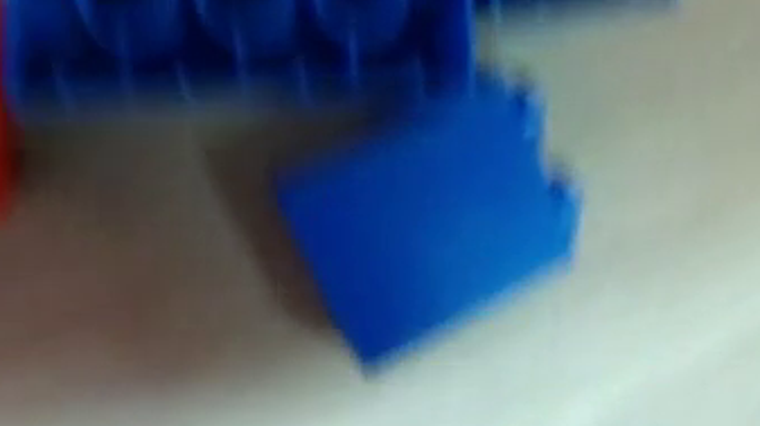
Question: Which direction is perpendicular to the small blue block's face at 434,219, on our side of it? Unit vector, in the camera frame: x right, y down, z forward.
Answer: (0.22, 0.15, -0.96)

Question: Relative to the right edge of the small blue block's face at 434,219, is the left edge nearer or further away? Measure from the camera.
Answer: Nearer.

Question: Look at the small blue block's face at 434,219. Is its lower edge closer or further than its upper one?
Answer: Further.

